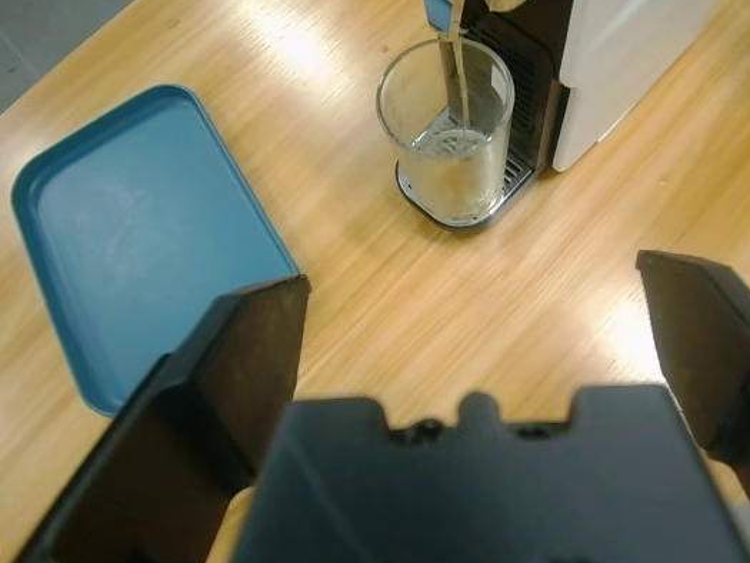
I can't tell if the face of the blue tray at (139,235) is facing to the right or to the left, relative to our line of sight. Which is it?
left

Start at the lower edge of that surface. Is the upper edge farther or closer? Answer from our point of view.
farther

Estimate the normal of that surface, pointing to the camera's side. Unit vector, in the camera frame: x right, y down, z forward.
x=-0.24, y=-0.29, z=-0.93

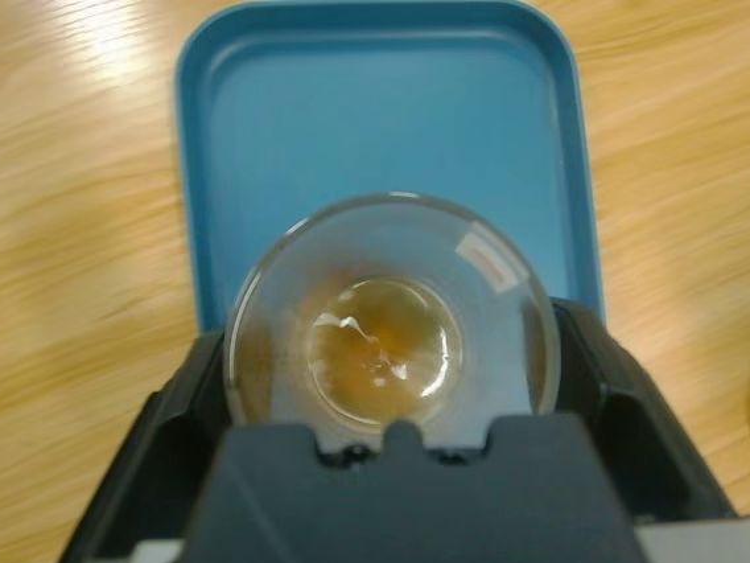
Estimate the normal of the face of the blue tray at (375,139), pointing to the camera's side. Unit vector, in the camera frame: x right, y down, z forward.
x=0.05, y=-0.17, z=-0.98

